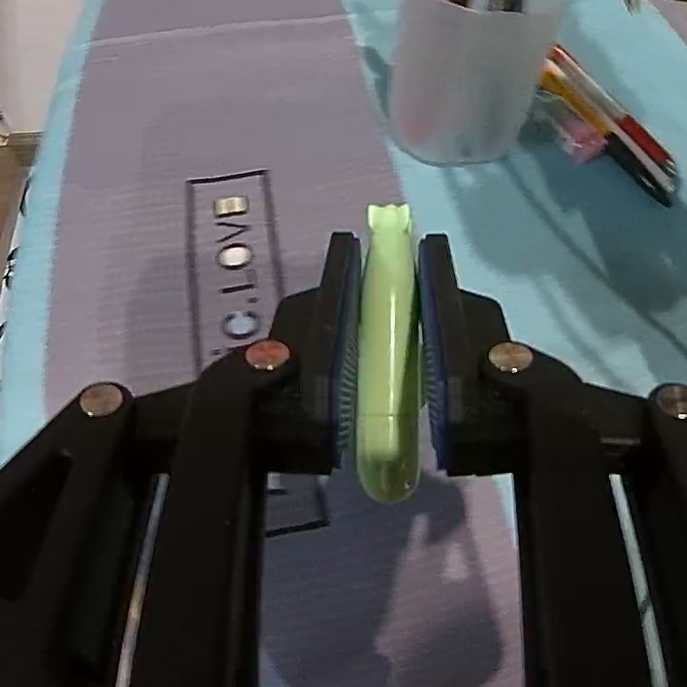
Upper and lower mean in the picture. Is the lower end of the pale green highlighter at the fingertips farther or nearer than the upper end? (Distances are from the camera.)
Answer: Nearer.
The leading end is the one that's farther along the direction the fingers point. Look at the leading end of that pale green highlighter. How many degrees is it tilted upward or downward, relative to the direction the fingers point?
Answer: Upward by 33°.
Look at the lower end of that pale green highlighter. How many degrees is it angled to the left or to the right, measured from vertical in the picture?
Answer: To the left by 1°.
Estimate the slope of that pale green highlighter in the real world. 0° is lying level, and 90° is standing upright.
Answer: 3°.
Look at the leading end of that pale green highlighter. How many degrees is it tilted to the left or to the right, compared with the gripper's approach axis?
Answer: To the right by 1°.
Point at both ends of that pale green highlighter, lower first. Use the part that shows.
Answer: (387, 502) and (390, 204)
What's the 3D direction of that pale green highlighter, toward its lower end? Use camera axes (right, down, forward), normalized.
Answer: (-0.05, 0.96, -0.29)
